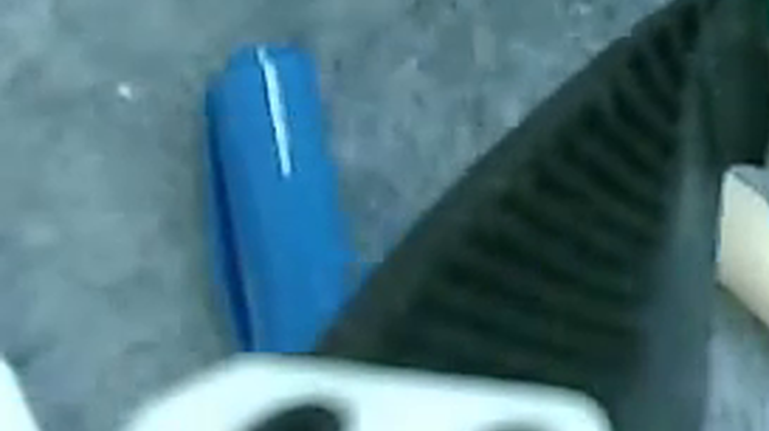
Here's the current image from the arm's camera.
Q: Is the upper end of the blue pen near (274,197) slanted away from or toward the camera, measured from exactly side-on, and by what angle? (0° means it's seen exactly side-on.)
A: 0 deg.
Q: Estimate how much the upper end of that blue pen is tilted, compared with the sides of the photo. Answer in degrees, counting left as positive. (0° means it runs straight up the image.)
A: 9
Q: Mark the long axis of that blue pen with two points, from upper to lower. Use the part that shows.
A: (250,46) and (299,353)
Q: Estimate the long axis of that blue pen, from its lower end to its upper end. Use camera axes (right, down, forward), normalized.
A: [-0.22, -0.97, -0.03]
